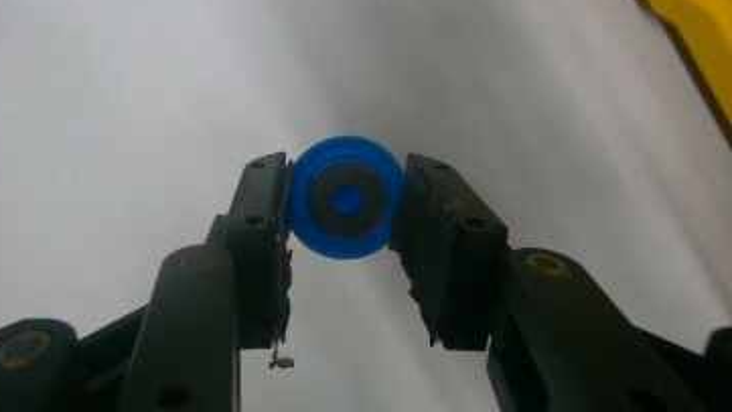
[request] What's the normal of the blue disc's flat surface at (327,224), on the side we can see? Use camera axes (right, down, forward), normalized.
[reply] [0.21, 0.41, -0.89]
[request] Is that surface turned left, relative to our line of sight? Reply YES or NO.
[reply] NO
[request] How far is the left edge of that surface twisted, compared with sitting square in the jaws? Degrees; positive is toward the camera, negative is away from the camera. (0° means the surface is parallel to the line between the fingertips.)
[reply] 4
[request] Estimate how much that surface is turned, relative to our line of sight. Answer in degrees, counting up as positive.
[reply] -27
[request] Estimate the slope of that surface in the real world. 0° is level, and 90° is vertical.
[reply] 17°
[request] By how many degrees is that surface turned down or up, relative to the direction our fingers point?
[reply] down by 1°
